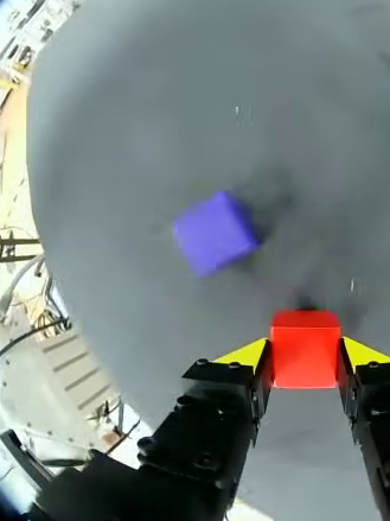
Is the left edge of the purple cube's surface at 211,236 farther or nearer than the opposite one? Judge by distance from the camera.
Farther.

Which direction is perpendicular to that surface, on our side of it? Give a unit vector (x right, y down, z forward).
x=-0.43, y=0.10, z=-0.90

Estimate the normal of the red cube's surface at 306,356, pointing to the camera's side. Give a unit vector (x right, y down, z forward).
x=-0.43, y=0.06, z=-0.90

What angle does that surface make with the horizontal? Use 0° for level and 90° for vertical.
1°.

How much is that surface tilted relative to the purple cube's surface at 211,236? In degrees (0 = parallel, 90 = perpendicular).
2°.

